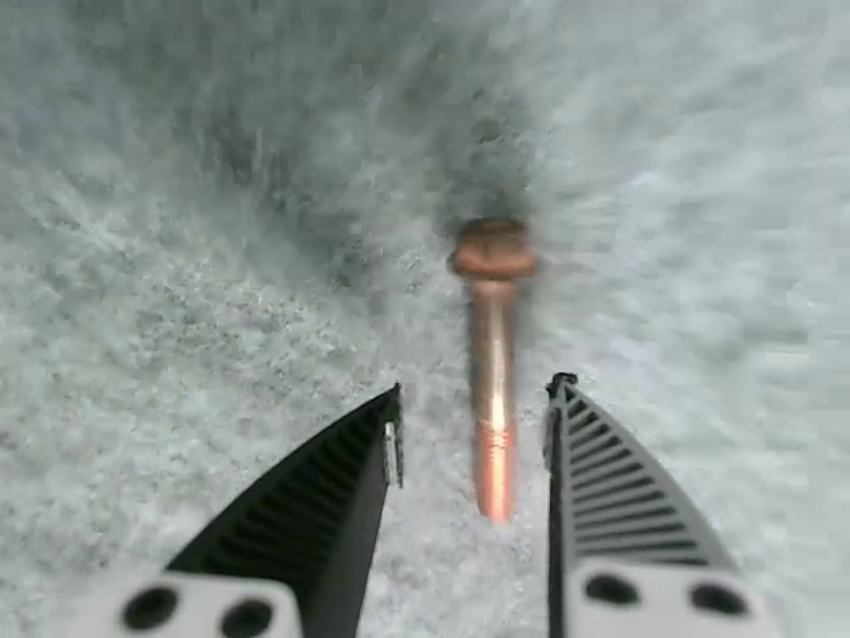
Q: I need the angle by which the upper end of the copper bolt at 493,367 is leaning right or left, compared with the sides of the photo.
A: 0 deg.
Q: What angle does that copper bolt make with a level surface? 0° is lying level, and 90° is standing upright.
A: 6 deg.
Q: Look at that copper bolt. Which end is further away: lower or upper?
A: Lower.
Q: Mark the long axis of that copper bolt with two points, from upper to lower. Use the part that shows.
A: 492,219 and 494,522
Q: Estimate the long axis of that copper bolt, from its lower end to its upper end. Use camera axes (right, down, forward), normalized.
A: (-0.05, -0.93, -0.37)
